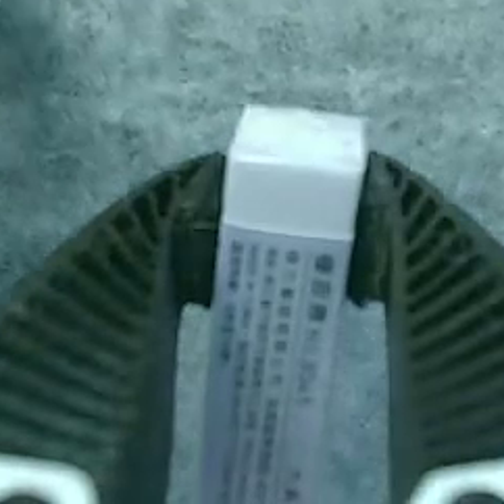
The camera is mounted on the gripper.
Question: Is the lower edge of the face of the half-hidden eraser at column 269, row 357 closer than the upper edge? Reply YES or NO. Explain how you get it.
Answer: Normal (right, down, forward): x=-0.06, y=0.46, z=-0.89
Result: NO

